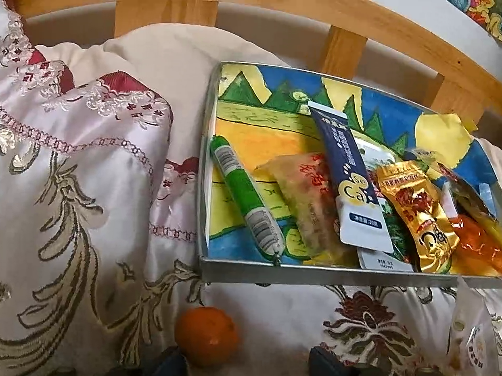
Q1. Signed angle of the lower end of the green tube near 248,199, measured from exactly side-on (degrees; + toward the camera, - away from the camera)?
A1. 49

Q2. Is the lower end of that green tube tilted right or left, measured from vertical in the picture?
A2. right

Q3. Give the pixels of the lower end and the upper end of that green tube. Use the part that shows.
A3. 281,262 and 214,136

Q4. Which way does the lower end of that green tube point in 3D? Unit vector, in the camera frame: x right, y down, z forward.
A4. [0.33, 0.60, -0.73]

